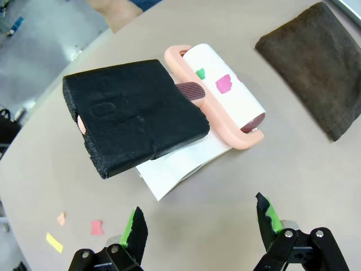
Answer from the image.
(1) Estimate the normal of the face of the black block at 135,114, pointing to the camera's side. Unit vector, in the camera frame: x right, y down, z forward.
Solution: x=0.35, y=-0.46, z=-0.81
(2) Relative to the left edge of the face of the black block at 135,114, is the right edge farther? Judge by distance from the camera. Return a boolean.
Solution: true
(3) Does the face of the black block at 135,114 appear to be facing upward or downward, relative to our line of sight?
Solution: upward
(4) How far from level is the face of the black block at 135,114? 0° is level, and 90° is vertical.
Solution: 36°
